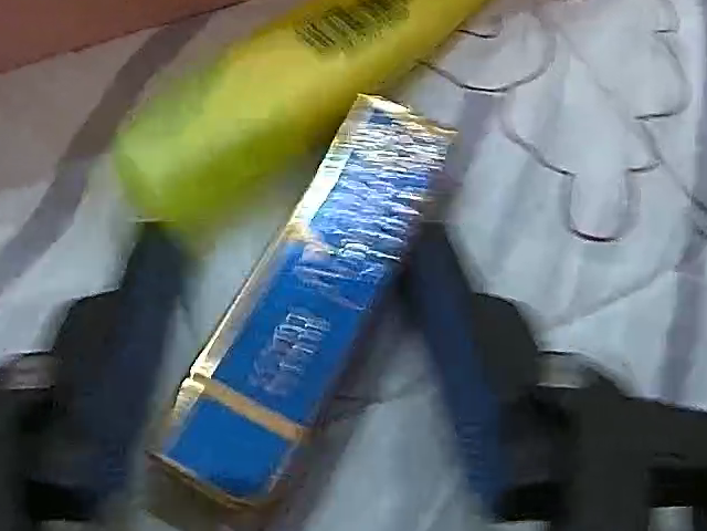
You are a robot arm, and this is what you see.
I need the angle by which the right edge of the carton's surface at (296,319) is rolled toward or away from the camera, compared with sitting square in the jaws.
Away from the camera by 5°
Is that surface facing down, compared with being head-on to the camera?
No
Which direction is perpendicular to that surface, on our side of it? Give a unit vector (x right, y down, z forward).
(0.19, -0.32, -0.93)
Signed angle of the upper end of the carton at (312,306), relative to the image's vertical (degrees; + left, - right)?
-31
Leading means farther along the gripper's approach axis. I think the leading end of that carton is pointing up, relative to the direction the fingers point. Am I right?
Yes
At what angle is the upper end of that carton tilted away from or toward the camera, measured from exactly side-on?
Away from the camera by 19°
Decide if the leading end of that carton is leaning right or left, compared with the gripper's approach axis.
Right
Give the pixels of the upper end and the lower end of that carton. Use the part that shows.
(421,115) and (195,490)
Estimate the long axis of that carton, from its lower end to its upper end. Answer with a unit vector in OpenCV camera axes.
(0.45, -0.81, 0.37)
